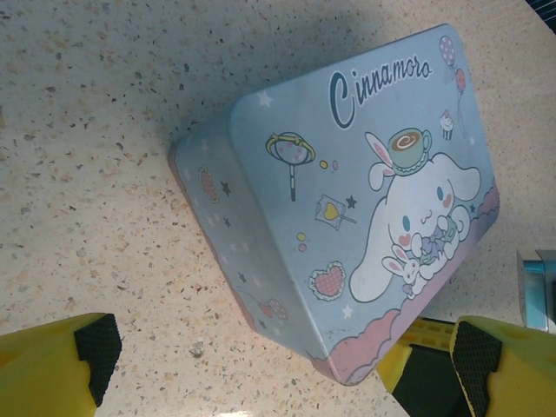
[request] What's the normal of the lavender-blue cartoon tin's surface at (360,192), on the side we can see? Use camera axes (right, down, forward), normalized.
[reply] [0.56, -0.02, -0.83]
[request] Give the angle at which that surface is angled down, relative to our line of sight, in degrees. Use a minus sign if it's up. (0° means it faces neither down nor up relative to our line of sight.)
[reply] -5
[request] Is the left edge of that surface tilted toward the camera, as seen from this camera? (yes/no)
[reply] Yes.
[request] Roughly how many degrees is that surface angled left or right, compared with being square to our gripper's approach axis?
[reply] Right by 38°.
